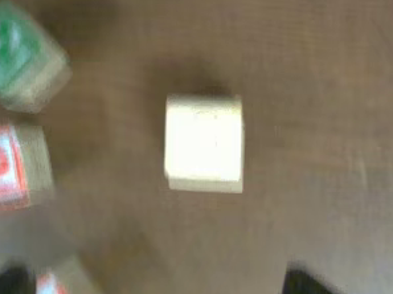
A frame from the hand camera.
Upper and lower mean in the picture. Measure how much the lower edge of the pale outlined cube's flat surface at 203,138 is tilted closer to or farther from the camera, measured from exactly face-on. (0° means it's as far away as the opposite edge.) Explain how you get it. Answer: Normal (right, down, forward): [-0.06, 0.03, -1.00]
Result: Farther from the camera by 1 degree
